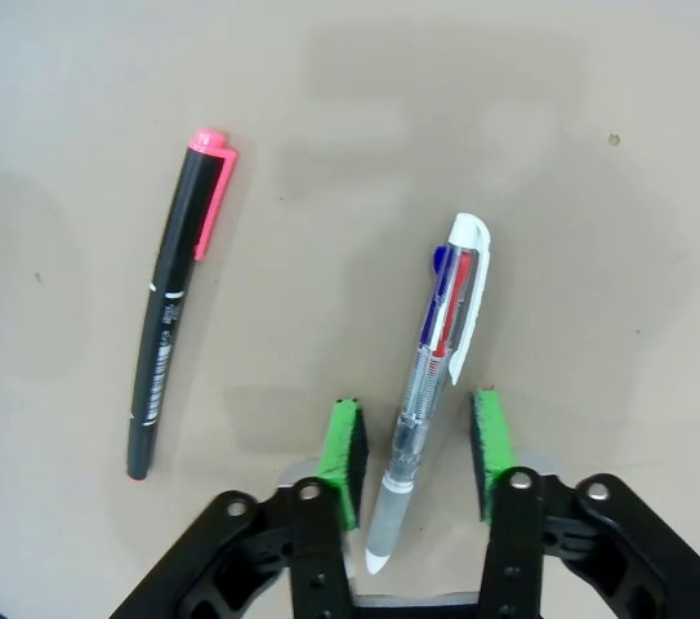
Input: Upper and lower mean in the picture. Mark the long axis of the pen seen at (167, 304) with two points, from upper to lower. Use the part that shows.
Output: (219, 133) and (137, 479)
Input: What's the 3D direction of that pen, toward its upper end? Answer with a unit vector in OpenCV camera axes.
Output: (0.38, -0.85, -0.36)
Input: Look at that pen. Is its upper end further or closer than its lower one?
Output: closer
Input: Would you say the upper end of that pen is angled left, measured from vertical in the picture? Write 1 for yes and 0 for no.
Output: 0
